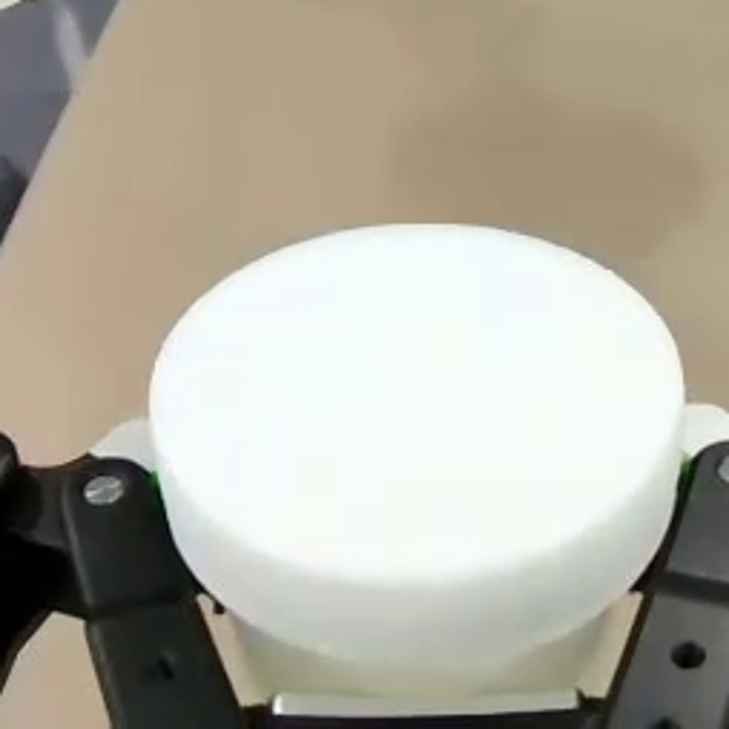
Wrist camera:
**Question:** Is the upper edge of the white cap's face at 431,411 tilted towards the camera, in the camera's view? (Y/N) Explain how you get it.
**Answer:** Normal (right, down, forward): (-0.08, -0.71, -0.70)
Result: N

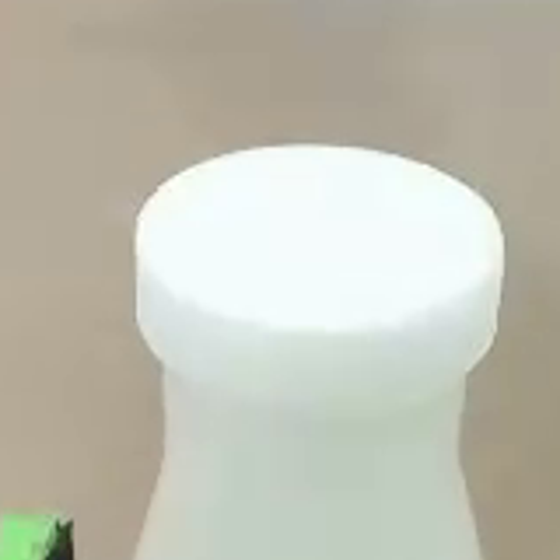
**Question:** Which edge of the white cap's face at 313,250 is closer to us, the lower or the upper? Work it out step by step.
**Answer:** Normal (right, down, forward): (0.00, -0.83, -0.55)
Result: the lower edge

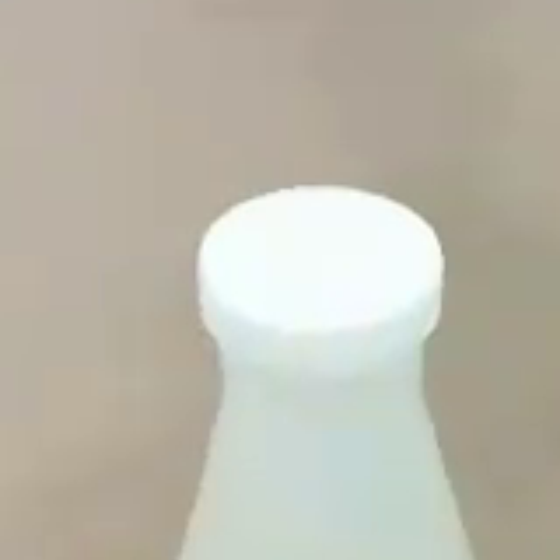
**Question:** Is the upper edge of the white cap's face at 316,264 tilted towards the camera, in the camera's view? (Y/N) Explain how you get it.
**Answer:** Normal (right, down, forward): (-0.03, -0.79, -0.61)
Result: N

